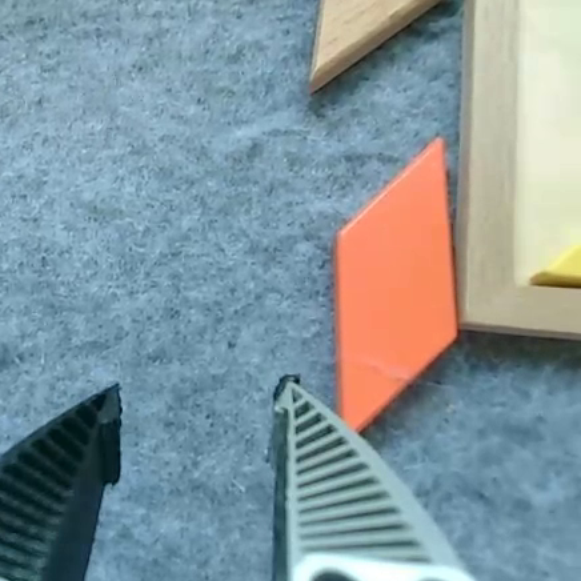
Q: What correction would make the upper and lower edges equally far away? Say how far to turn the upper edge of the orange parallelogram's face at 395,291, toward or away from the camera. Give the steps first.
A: Normal (right, down, forward): (0.03, -0.24, -0.97)
Result: Turn it toward the camera by 14 degrees
